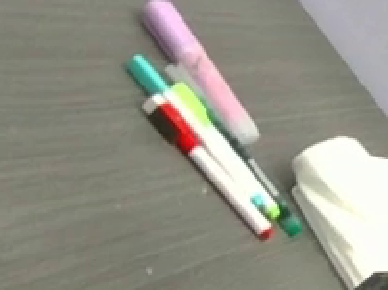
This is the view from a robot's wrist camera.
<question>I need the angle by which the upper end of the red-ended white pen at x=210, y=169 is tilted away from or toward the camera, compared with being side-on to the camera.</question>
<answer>8° away</answer>
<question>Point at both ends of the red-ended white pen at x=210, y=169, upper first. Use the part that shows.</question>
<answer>x=150, y=97 and x=269, y=237</answer>
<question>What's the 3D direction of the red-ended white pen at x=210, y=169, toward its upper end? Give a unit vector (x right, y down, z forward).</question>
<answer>(-0.62, -0.77, 0.17)</answer>
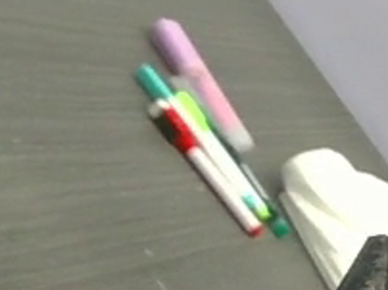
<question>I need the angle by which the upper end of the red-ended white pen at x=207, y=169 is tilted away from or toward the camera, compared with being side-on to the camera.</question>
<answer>10° away</answer>
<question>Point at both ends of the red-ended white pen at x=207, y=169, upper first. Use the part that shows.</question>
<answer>x=155, y=101 and x=257, y=235</answer>
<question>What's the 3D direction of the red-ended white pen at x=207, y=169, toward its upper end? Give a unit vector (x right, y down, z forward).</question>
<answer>(-0.58, -0.79, 0.21)</answer>
